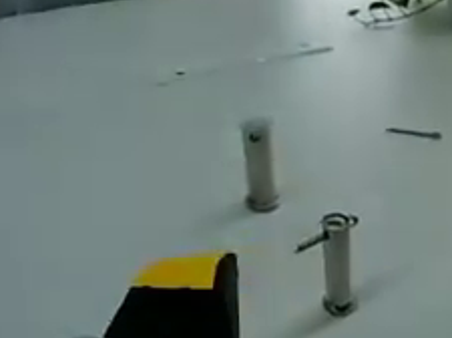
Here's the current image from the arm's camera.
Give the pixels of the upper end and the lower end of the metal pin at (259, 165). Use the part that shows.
(255, 119) and (264, 210)
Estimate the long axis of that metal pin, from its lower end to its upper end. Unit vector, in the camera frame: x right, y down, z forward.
[-0.11, -0.85, -0.52]
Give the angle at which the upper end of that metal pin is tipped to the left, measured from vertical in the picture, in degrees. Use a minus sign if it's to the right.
6
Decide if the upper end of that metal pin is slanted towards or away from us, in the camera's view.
towards us
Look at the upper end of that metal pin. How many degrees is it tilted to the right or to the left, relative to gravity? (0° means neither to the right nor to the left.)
1 degree to the left
